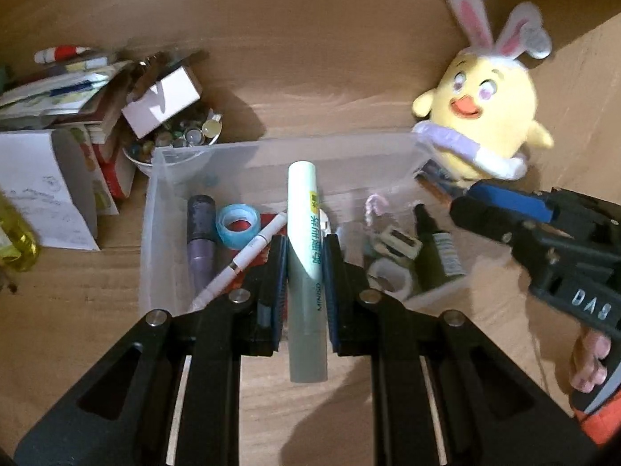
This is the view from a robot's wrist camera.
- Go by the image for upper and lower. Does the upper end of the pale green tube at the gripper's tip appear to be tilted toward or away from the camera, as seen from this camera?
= away from the camera
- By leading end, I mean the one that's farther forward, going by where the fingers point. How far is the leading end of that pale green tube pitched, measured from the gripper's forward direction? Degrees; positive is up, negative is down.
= 42
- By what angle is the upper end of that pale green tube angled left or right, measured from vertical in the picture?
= 1 deg left
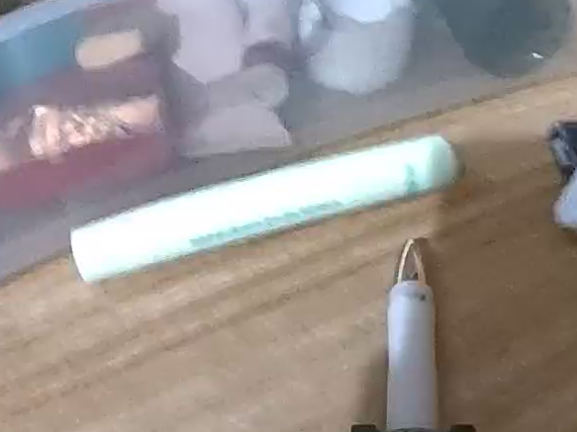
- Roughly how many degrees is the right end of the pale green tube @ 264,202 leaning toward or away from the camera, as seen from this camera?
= 8 deg away from the camera
